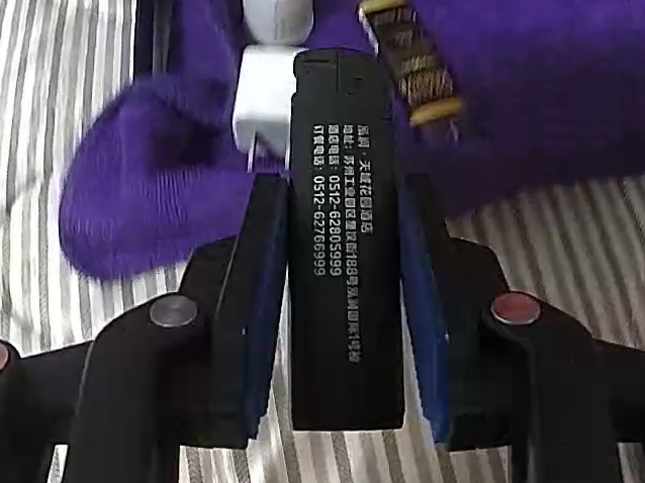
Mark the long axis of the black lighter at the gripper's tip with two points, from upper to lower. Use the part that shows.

<345, 48> and <346, 432>

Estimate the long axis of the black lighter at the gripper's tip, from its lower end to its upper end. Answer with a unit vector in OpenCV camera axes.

(0.01, -0.98, 0.19)

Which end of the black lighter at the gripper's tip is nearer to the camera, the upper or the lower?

The lower end.

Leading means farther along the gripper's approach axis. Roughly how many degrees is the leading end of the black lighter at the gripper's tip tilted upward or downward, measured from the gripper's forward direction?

Upward by 44°.

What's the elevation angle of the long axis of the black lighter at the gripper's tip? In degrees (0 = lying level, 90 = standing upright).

8°.

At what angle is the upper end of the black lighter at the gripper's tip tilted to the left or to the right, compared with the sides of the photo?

0°.

